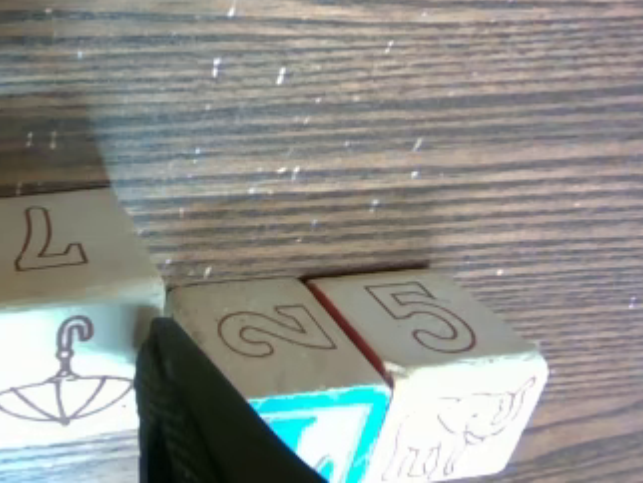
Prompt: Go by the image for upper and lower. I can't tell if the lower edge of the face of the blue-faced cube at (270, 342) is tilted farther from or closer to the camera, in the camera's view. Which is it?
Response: closer to the camera

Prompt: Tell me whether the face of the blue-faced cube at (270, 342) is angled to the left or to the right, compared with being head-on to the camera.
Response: to the right

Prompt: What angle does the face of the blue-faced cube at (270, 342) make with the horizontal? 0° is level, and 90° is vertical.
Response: 89 deg

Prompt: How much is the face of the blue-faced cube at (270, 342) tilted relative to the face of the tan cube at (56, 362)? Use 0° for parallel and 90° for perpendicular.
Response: 83 deg

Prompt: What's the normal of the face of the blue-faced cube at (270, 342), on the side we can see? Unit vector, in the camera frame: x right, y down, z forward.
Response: (0.22, -0.82, -0.53)

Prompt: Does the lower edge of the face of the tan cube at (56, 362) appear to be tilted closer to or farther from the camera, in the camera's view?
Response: farther from the camera

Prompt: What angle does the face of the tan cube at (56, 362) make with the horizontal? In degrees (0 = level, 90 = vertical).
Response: 6 deg

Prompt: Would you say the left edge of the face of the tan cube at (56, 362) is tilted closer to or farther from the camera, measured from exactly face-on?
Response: closer to the camera

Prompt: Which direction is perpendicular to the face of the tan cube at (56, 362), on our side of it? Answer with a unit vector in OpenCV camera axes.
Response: (0.48, 0.46, -0.74)

